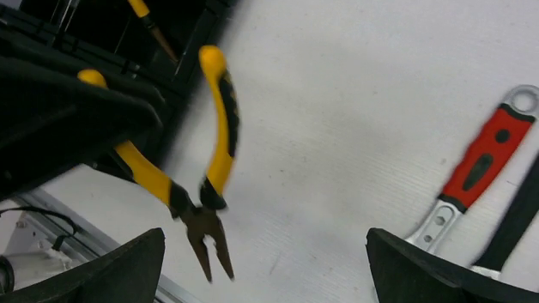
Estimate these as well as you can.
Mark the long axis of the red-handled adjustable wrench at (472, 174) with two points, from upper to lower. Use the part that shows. (534, 86) and (420, 250)
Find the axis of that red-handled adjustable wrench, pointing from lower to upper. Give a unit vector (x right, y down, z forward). [0.52, -0.86, -0.05]
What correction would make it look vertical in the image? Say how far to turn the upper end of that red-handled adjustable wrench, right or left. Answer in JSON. {"turn": "left", "degrees": 35}
